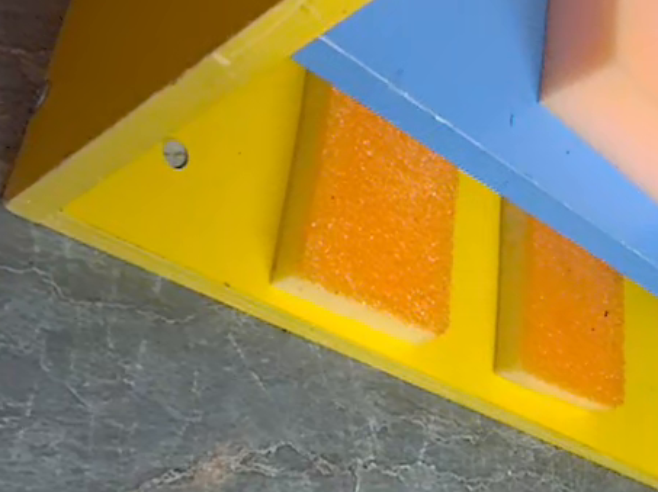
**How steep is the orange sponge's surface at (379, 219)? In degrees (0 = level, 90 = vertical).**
2 deg

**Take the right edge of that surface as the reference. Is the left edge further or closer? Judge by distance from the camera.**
closer

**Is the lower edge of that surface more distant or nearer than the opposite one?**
nearer

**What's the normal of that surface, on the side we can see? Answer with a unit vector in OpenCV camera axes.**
(0.58, -0.25, -0.77)

